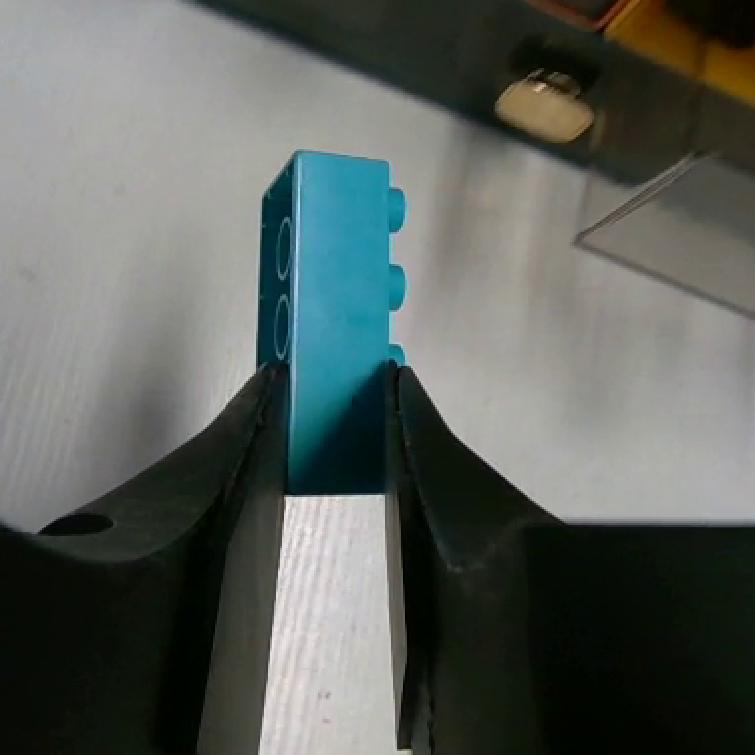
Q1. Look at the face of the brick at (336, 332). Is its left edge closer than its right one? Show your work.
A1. Normal (right, down, forward): [0.30, -0.09, -0.95]
Result: yes

